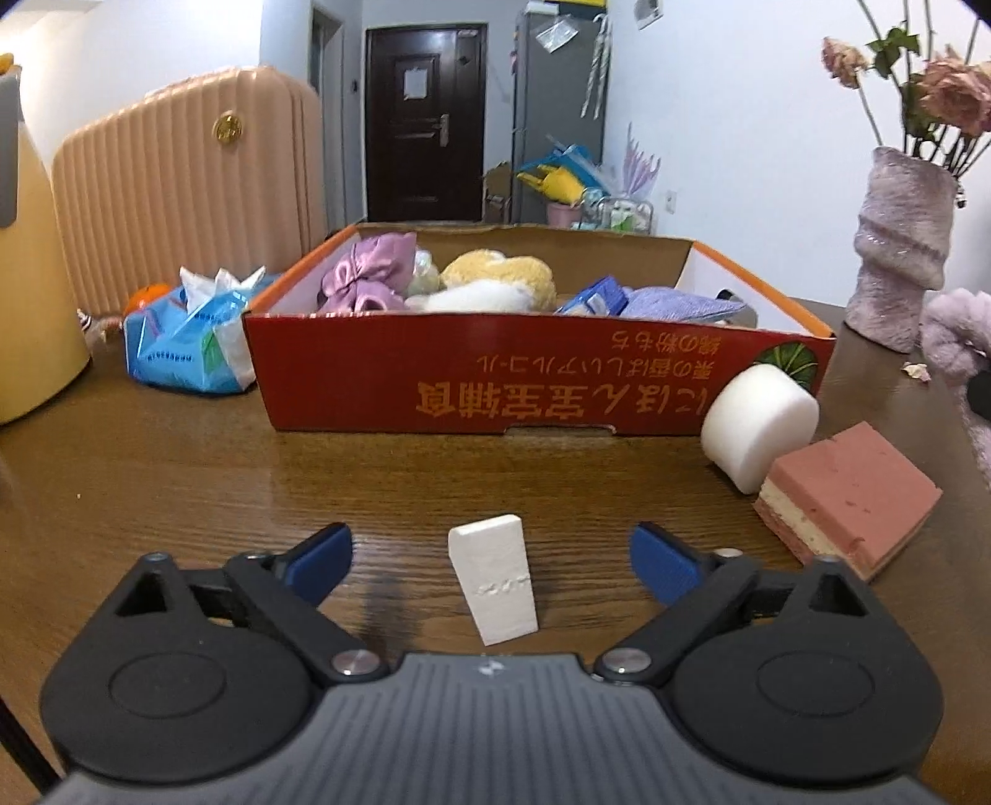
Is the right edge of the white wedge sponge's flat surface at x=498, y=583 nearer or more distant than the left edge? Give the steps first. Normal (right, down, forward): [0.23, 0.01, -0.97]
Result: more distant
